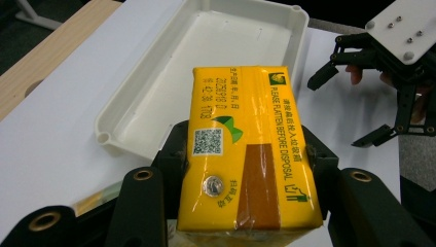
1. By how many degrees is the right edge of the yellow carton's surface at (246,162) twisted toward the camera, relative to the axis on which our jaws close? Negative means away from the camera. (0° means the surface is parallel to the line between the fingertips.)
-1
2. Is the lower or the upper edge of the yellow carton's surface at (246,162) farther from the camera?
upper
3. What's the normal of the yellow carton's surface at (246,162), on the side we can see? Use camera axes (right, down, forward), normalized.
x=0.01, y=-0.52, z=-0.85
